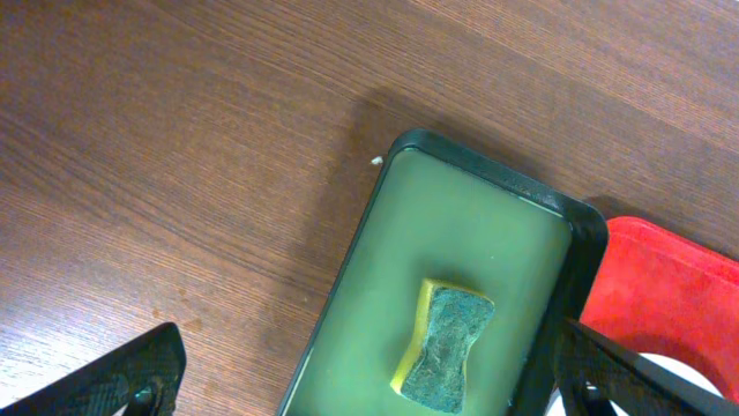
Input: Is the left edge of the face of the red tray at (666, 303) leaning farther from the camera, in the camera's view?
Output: No
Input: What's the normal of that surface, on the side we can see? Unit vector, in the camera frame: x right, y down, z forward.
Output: [0.11, -0.06, -0.99]
